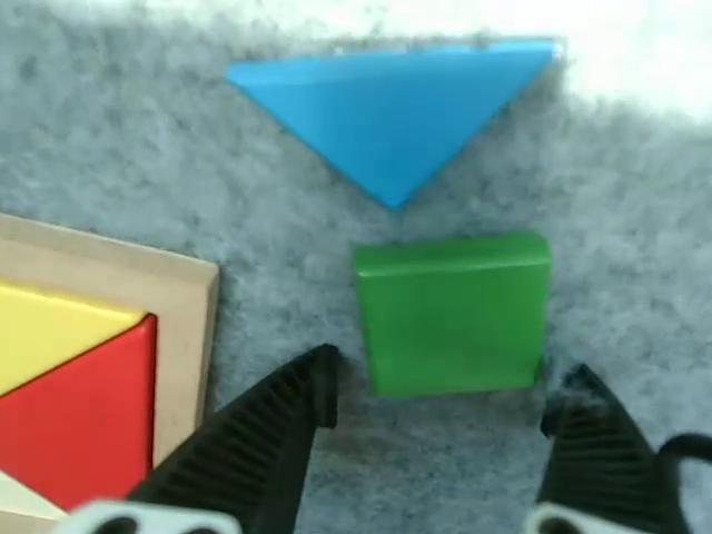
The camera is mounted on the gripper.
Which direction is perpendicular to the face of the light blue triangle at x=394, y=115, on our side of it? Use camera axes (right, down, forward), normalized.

[-0.08, 0.53, -0.84]

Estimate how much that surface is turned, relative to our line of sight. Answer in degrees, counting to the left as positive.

1

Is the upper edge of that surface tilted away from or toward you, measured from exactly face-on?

toward me

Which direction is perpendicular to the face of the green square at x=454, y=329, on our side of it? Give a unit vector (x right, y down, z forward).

[-0.06, 0.56, -0.82]

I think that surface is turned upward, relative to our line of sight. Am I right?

no

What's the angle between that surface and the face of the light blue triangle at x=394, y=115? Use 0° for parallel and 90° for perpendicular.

2 deg

